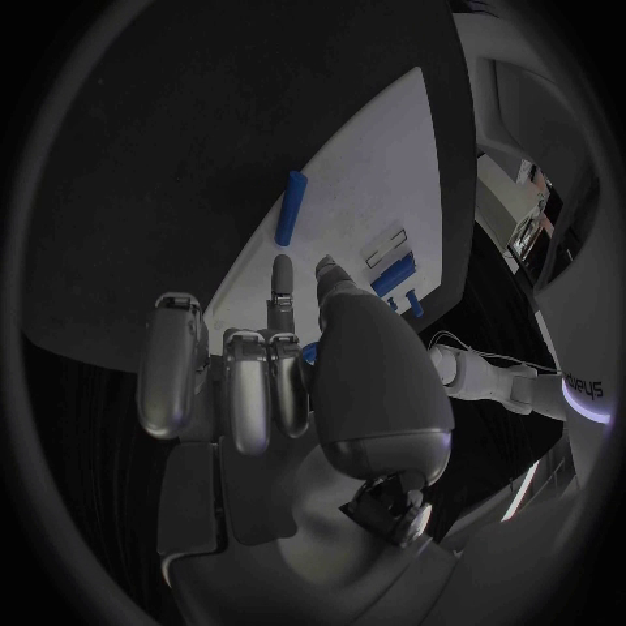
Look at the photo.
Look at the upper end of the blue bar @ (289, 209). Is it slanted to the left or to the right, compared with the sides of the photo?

to the right

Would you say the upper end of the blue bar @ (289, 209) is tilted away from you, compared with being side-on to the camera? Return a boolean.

false

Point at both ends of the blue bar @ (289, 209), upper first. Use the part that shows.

(300, 171) and (280, 246)

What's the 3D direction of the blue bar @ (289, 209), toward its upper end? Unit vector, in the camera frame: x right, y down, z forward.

[0.36, -0.55, -0.75]

